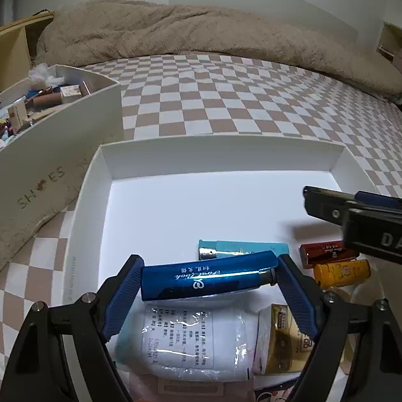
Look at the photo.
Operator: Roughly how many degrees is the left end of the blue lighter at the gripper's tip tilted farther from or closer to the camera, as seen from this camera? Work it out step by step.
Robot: Ends: left [140, 285]; right [280, 264]
Axis, right to left (right, down, forward): [-0.99, 0.12, -0.06]
Result: closer to the camera by 4°
